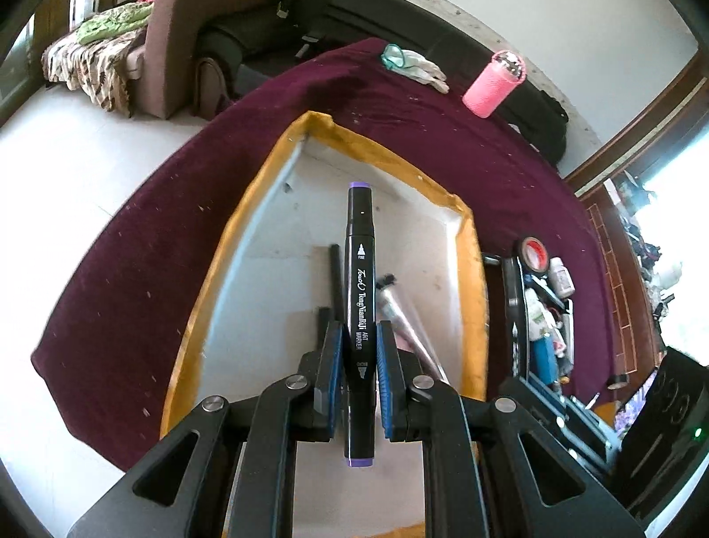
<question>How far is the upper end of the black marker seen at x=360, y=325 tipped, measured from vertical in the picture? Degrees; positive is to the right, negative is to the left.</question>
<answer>0</answer>
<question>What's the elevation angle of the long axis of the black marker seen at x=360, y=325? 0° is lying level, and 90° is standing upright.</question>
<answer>5 deg</answer>
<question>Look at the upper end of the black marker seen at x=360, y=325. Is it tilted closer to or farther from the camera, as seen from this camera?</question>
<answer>Farther</answer>
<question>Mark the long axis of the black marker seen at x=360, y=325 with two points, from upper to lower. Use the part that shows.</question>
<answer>x=360, y=182 and x=359, y=466</answer>
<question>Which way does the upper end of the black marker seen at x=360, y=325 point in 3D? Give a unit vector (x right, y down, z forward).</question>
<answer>[0.01, -0.93, 0.35]</answer>
